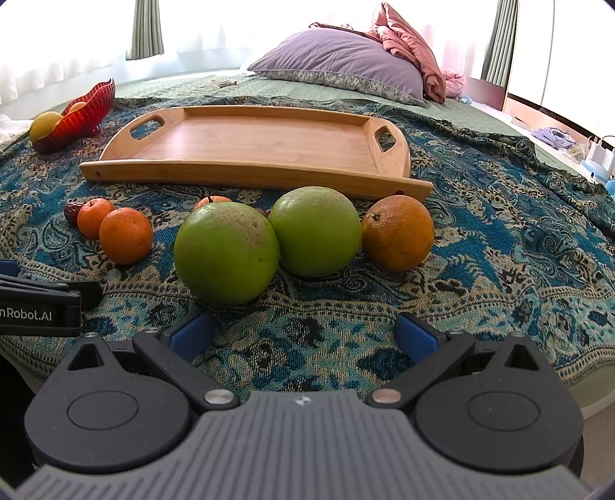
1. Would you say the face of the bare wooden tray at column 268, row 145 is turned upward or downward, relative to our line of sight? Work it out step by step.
Normal (right, down, forward): x=0.07, y=-0.76, z=-0.64
Result: upward
